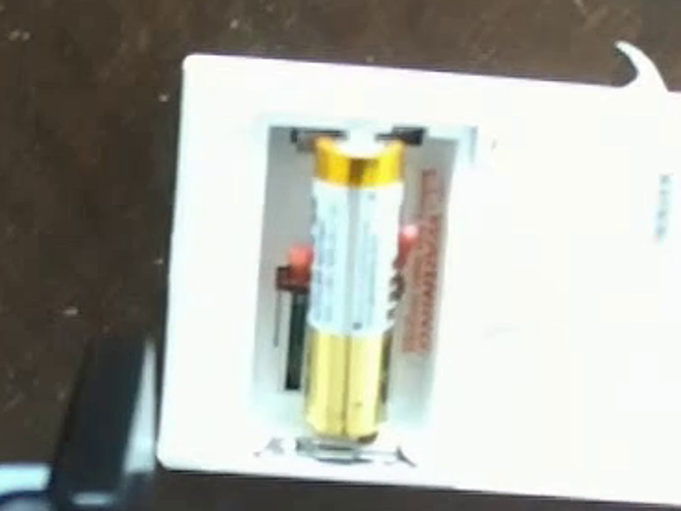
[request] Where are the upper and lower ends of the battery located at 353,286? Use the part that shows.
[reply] 357,131 and 348,443
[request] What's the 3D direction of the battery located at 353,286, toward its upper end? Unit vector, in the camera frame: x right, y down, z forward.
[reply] [0.03, -0.95, -0.30]
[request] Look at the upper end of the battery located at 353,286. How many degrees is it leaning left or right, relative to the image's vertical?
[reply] 2 deg right
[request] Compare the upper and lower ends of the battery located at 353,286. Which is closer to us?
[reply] Upper
